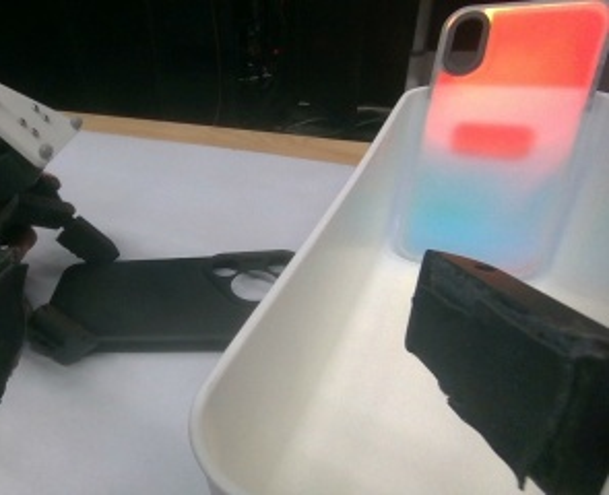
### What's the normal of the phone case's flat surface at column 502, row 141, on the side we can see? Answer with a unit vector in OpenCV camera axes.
(-0.18, 0.25, -0.95)

